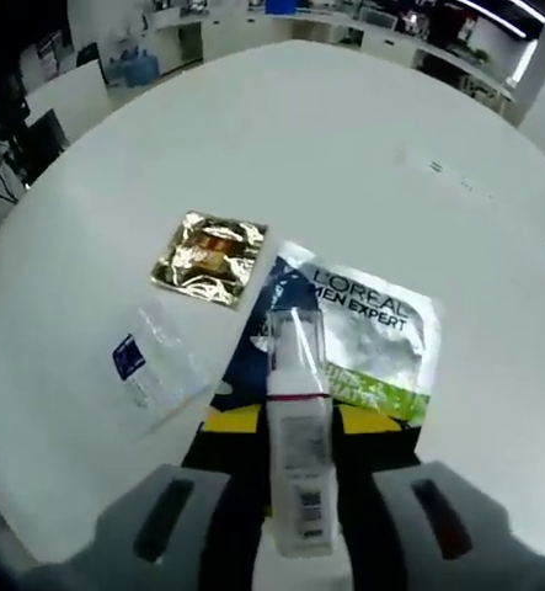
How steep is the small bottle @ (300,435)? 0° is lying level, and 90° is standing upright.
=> 8 degrees.
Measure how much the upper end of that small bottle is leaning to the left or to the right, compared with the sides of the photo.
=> To the left by 3 degrees.
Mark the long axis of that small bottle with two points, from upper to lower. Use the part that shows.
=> (295,308) and (307,556)
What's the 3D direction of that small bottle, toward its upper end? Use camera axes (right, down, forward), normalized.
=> [0.01, -0.85, 0.52]
